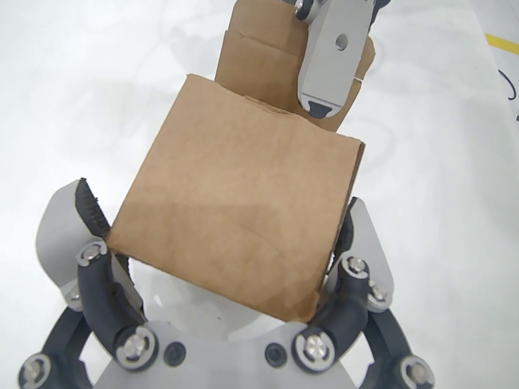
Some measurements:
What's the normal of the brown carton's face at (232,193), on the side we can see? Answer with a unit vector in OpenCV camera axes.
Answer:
[0.22, -0.30, -0.93]
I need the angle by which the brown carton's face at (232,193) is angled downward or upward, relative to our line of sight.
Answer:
18 degrees up
